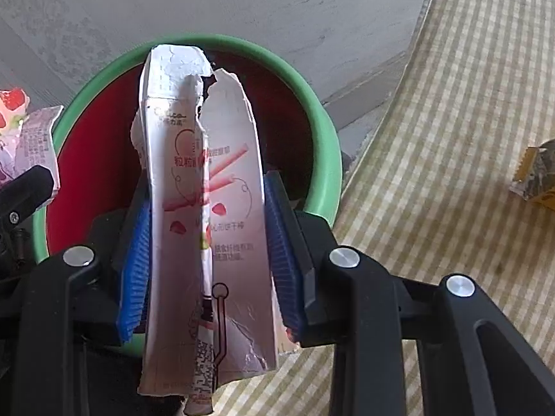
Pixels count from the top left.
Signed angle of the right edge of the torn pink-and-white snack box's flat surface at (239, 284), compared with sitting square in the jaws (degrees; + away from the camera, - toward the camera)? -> 4
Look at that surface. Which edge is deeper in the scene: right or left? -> Right
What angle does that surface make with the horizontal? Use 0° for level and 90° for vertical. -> 28°
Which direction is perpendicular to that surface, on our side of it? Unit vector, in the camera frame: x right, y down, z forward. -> [0.23, -0.16, -0.96]
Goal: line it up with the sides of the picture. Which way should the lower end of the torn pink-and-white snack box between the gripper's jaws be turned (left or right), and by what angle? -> Turn it left by 5°
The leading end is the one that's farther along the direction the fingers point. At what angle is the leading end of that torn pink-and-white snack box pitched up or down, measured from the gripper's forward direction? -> Up by 47°
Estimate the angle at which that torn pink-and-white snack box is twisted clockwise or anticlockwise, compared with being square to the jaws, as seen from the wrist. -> Anticlockwise by 5°
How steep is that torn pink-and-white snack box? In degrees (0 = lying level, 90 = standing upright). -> 11°
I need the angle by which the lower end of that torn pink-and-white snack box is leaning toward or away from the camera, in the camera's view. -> Toward by 9°
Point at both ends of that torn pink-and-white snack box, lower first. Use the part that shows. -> (251, 383) and (223, 68)
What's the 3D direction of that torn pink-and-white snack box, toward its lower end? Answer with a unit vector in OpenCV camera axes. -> [0.12, 0.98, -0.17]
